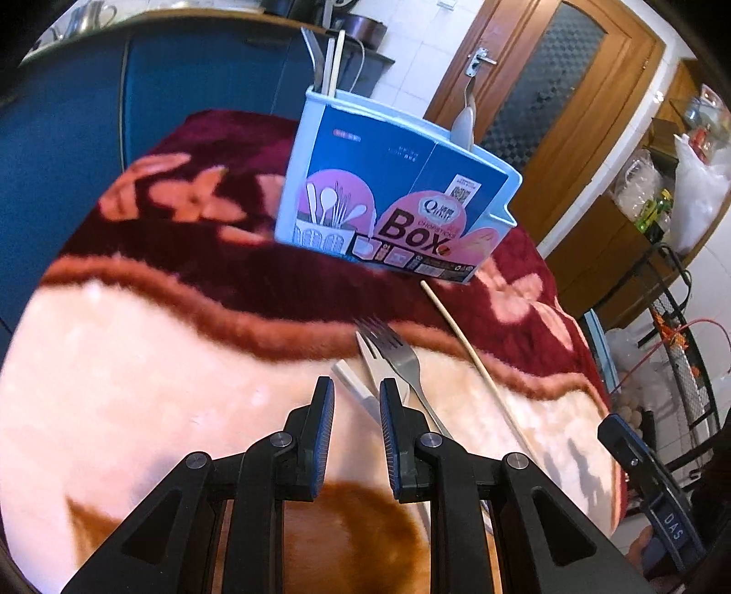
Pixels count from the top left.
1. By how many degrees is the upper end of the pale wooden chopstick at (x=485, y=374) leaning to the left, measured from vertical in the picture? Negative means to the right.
32
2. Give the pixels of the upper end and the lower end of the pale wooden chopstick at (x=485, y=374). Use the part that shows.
(x=422, y=280) and (x=539, y=471)
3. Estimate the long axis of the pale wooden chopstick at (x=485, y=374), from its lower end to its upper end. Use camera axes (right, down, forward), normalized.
[-0.48, -0.78, 0.41]
